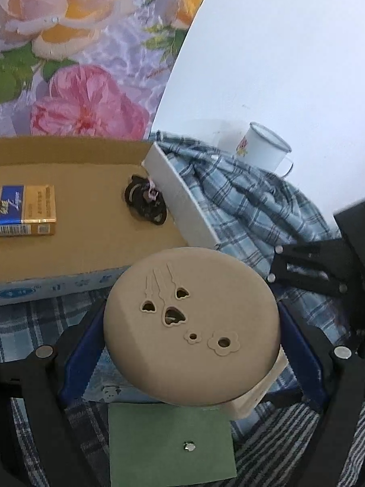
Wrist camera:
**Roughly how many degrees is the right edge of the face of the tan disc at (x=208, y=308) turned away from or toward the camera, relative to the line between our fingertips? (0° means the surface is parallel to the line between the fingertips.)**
away from the camera by 5°

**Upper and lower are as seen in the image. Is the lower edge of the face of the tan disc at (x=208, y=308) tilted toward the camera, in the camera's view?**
yes

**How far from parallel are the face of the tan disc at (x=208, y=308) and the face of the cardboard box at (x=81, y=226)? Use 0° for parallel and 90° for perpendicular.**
22°

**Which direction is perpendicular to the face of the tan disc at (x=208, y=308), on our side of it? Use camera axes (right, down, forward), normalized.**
x=0.06, y=-0.70, z=-0.72

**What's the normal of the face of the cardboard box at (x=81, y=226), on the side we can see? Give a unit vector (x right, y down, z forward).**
x=0.42, y=-0.59, z=-0.69

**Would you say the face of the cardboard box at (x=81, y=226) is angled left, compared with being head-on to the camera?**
no

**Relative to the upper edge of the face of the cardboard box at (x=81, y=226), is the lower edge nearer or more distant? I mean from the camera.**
nearer

